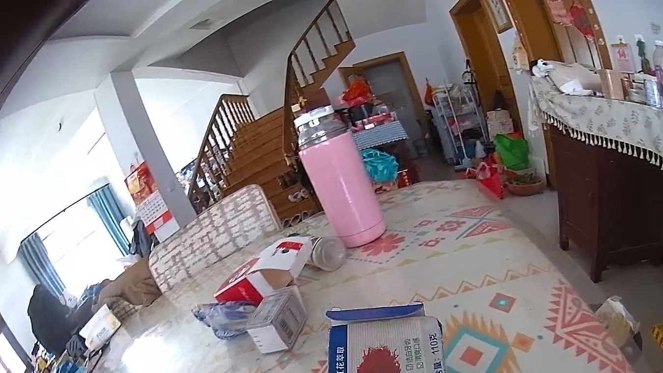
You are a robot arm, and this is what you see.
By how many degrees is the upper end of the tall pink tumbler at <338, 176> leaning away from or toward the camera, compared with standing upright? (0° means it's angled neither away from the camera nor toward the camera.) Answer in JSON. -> {"direction": "away", "degrees": 3}
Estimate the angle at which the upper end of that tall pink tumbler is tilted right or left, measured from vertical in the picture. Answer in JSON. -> {"direction": "left", "degrees": 23}
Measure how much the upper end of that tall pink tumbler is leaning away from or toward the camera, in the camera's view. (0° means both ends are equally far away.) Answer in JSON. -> {"direction": "toward", "degrees": 5}
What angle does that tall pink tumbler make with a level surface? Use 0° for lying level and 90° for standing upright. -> 87°
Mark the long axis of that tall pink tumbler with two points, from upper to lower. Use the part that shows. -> <310, 111> and <366, 243>
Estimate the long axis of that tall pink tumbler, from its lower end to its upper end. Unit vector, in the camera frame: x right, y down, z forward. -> x=-0.39, y=-0.91, z=-0.11
